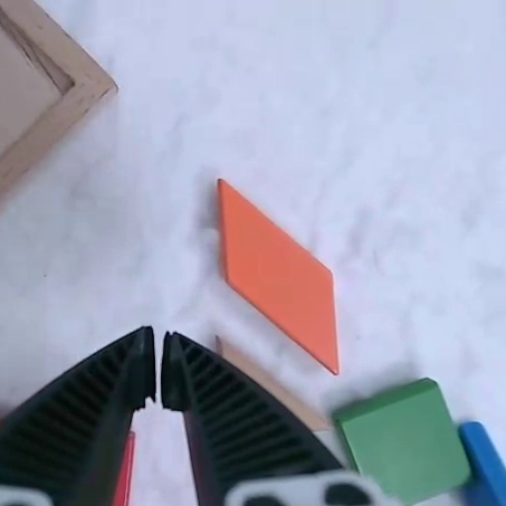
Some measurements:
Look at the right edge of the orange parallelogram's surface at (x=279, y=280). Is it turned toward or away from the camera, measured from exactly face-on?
away from the camera
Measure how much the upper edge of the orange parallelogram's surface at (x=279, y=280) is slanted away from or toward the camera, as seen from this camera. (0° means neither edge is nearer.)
2° away from the camera
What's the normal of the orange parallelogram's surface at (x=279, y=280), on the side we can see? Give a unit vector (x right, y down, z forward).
[0.21, -0.09, -0.97]
